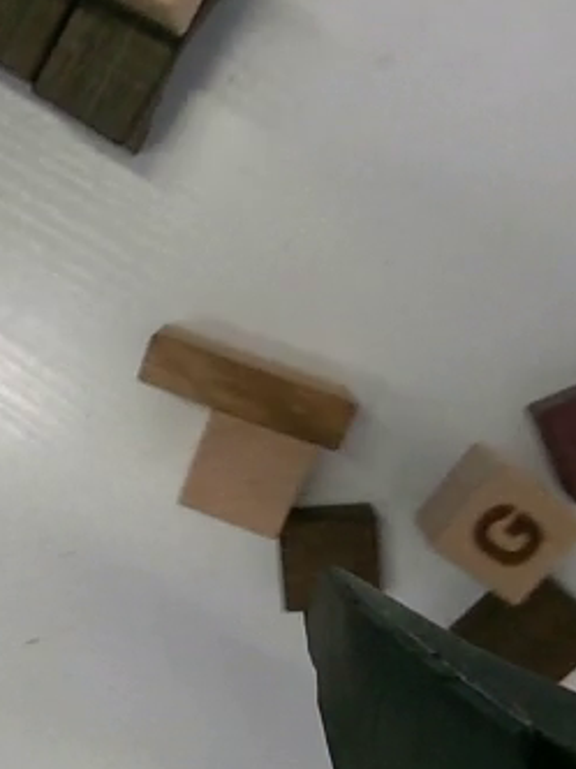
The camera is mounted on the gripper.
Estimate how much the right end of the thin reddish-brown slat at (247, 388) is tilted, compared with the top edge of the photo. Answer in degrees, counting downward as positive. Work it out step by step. Ends: right (351, 426); left (145, 351)
Result: 20
